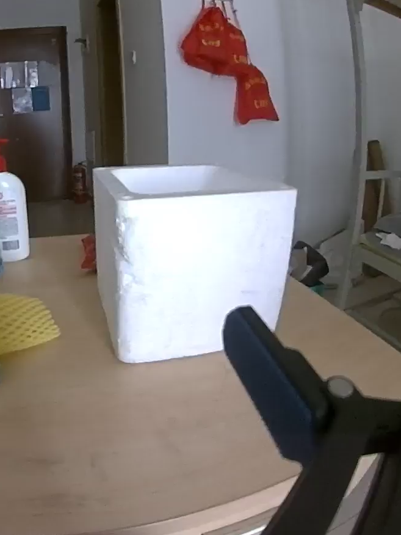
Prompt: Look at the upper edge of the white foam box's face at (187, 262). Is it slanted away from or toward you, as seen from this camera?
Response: toward me

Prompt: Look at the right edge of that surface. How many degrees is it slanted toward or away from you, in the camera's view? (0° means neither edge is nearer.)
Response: away from me by 21 degrees

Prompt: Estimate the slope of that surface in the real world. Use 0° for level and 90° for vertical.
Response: 89 degrees

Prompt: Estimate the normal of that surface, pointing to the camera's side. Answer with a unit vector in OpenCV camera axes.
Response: x=0.36, y=0.39, z=-0.85

